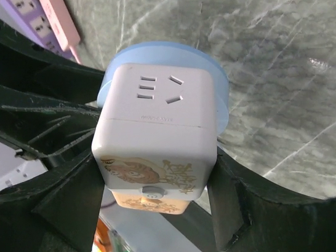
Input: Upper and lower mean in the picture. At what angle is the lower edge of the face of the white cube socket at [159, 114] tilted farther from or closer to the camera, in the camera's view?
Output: 38 deg closer.
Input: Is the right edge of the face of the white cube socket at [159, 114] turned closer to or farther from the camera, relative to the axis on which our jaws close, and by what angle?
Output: 3 deg farther.
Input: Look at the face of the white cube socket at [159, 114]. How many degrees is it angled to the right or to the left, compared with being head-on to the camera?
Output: 2 deg right.
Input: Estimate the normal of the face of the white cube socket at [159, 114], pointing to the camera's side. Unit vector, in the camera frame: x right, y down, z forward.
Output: [0.05, -0.58, -0.81]
